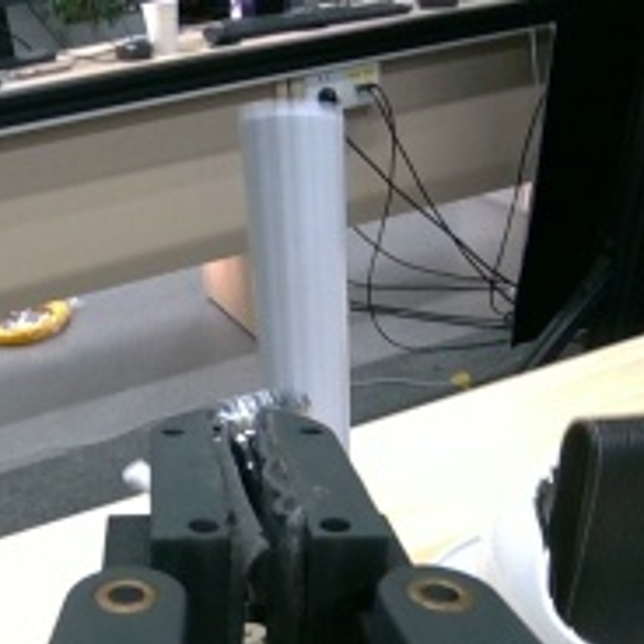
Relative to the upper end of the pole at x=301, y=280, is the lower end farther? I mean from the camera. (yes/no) Yes.
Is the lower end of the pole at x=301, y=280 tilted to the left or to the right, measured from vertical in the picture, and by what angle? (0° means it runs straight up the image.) 4 degrees to the right.
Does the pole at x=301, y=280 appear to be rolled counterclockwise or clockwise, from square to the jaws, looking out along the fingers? Counterclockwise.
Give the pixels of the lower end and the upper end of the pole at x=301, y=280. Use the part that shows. x=313, y=447 and x=288, y=101
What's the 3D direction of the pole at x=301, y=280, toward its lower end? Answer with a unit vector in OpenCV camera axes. x=0.07, y=0.94, z=0.35
